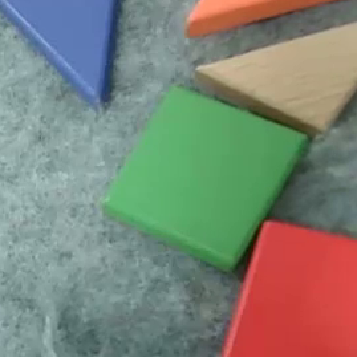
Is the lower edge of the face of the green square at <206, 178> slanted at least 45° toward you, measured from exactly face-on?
no
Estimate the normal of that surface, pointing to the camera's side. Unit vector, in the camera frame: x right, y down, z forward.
x=-0.02, y=-0.38, z=-0.93
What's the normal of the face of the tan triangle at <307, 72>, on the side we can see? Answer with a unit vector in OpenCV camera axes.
x=-0.02, y=-0.36, z=-0.93
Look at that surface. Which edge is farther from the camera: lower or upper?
upper
